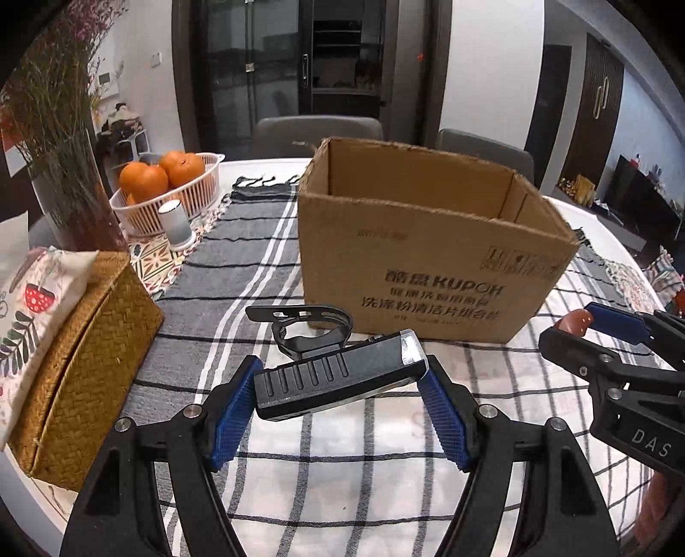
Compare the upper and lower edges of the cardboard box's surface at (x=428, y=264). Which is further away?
the lower edge
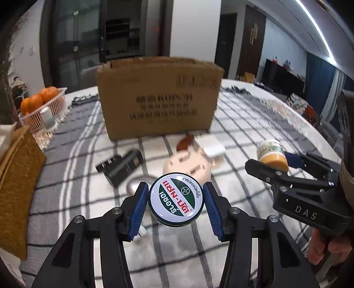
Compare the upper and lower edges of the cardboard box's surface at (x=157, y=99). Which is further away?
the lower edge
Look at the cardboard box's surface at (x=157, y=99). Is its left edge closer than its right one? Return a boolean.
true
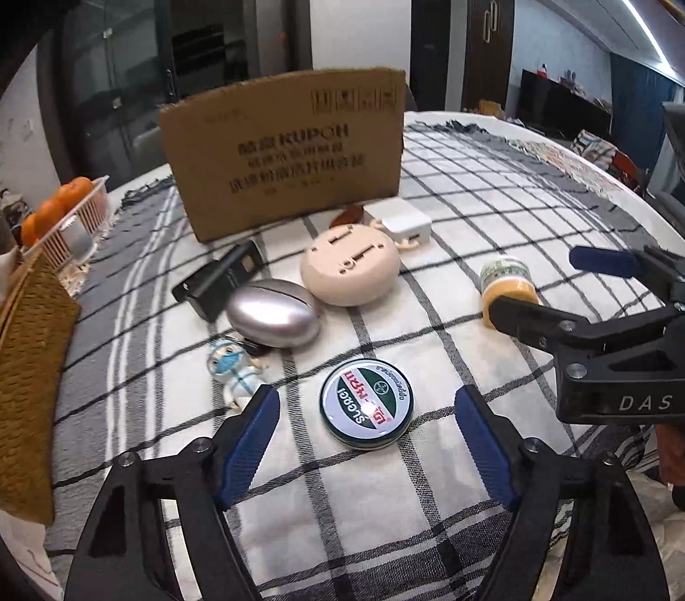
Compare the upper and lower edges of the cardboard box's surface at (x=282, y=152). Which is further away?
the lower edge
